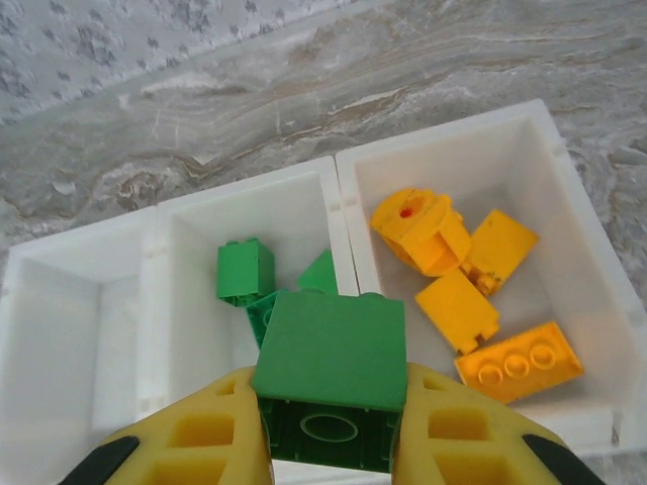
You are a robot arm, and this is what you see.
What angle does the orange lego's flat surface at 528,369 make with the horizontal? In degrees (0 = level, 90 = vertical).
2°
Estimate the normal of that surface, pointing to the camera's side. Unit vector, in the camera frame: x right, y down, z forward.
(-0.26, -0.33, -0.91)
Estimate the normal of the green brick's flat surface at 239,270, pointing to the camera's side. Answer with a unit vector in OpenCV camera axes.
(-0.22, -0.39, -0.89)
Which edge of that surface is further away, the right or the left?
left
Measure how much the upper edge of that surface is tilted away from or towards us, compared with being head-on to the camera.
away by 21°
